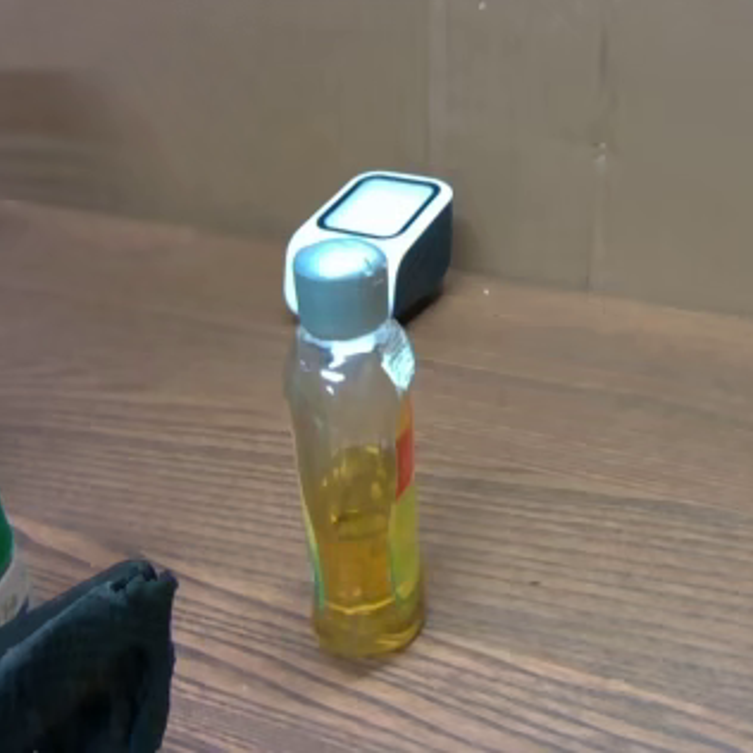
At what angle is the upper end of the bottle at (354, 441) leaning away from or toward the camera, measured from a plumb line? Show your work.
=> Ends: upper (339, 239); lower (372, 654)
Axis, lower to upper (right, down, forward): x=-0.07, y=-0.92, z=-0.39
Up: x=-0.06, y=-0.87, z=-0.49
Result: 6 deg away
